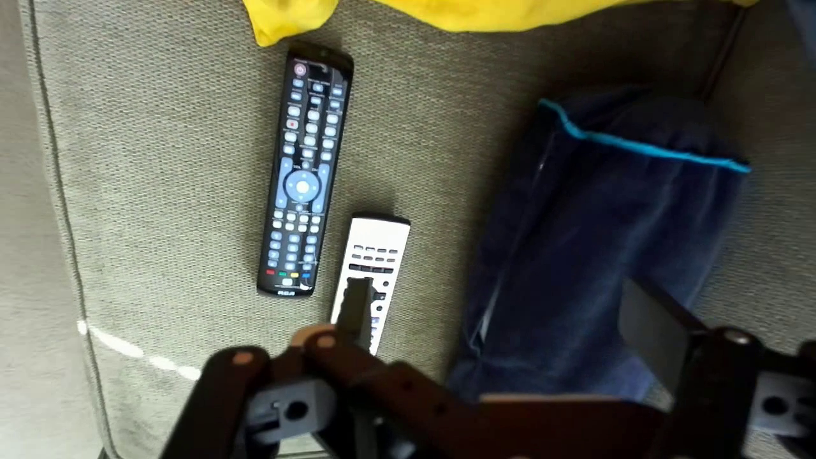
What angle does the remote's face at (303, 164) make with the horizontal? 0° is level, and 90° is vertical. 2 degrees
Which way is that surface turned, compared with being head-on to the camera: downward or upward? down
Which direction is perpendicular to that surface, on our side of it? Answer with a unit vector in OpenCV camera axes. [0.19, 0.44, -0.88]
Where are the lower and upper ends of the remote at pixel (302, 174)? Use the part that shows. (287, 296) and (318, 45)
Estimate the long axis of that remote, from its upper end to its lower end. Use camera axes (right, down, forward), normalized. [-0.21, 0.89, 0.41]
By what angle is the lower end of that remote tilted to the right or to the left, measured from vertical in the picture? 7 degrees left
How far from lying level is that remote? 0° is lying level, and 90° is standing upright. 2 degrees
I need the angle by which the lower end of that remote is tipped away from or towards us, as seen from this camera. 21 degrees away
